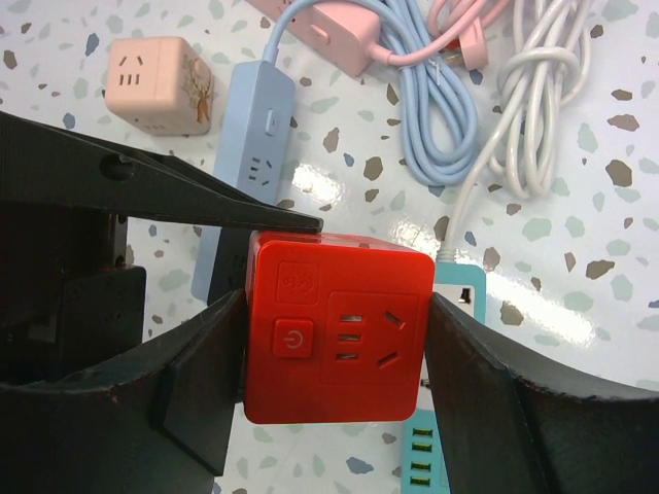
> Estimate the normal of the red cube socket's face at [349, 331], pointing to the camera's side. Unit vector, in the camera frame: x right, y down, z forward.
(0.18, 0.07, -0.98)
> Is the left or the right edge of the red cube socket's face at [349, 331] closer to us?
left
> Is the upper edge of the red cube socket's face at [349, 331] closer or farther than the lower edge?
closer
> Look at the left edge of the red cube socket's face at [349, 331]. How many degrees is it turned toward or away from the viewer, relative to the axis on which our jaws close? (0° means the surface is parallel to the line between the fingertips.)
toward by 12 degrees
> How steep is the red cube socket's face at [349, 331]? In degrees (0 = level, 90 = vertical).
23 degrees
